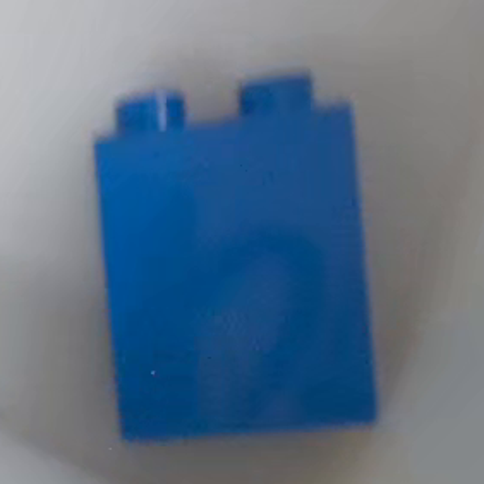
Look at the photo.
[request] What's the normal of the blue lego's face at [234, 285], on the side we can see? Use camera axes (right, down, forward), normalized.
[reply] [0.18, 0.06, -0.98]
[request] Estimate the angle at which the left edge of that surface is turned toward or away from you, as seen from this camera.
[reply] Toward by 10°
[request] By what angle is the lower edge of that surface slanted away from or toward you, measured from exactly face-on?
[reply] Away by 5°
